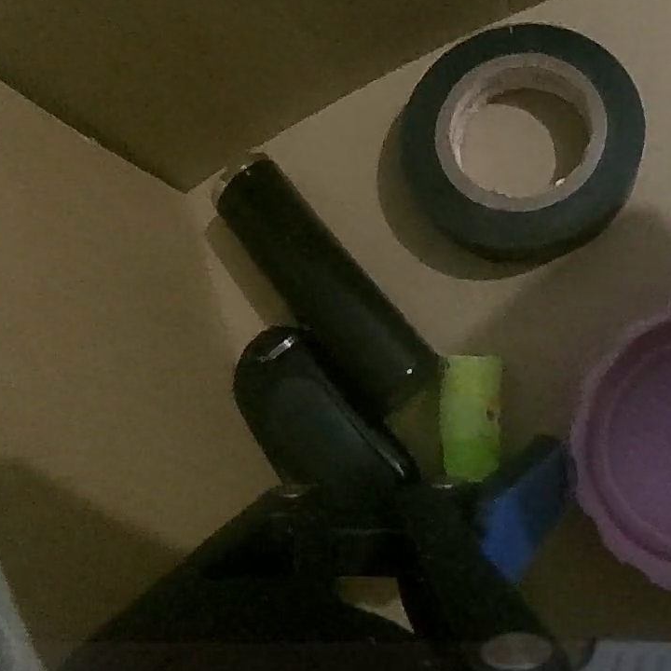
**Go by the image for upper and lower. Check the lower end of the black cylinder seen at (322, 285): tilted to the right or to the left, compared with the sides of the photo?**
right

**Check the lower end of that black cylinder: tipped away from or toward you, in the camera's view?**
toward

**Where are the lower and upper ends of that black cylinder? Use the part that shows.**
(413, 394) and (239, 171)

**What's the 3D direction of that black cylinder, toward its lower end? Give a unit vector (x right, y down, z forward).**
[0.63, 0.73, -0.28]

